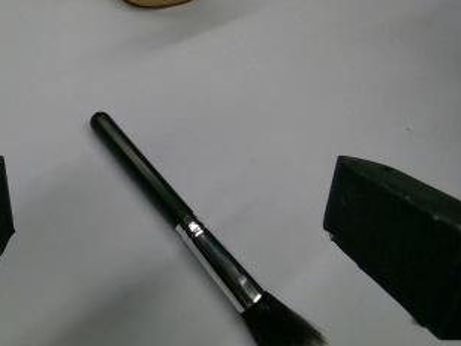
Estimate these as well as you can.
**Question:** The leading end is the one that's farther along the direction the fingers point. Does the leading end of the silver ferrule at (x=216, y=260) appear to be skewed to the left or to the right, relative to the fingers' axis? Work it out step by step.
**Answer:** Ends: upper (x=184, y=221); lower (x=253, y=304)
Axis, lower to upper (right, down, forward): [-0.67, -0.73, 0.16]
Fingers: [-0.24, -0.34, 0.91]
Result: to the left

